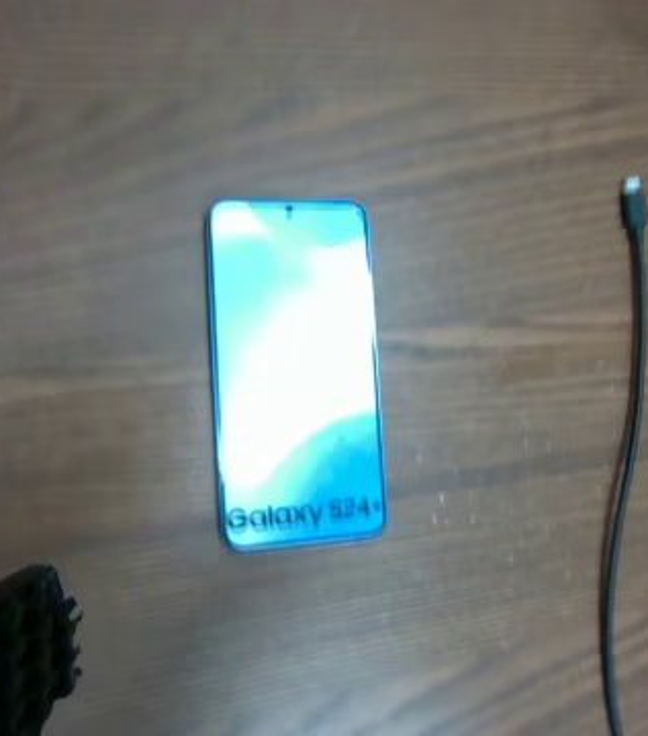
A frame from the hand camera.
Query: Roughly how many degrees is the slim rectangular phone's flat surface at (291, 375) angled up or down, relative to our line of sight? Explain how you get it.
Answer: Normal (right, down, forward): x=0.18, y=-0.08, z=-0.98
Result: 4° up
